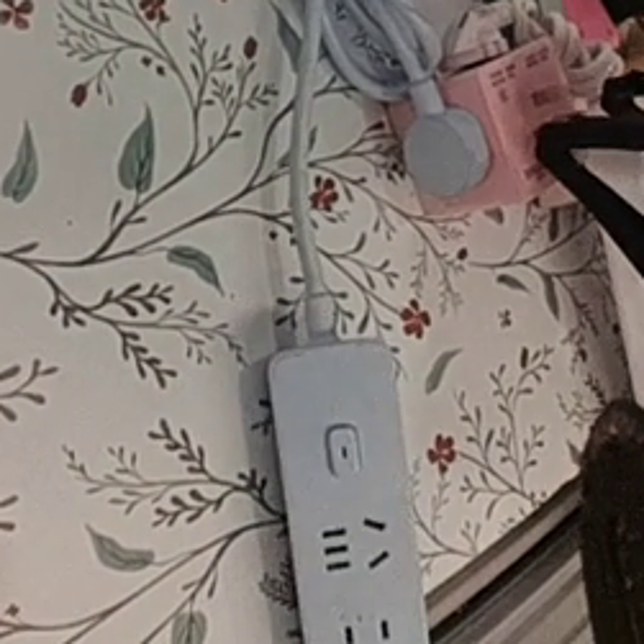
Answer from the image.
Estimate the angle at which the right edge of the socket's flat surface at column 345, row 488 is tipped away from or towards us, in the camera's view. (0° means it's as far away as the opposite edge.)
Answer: 19 degrees away from us
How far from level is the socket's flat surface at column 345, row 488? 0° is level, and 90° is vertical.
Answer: 27 degrees
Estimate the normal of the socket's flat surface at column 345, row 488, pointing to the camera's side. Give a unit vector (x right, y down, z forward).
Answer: [0.30, -0.04, -0.95]
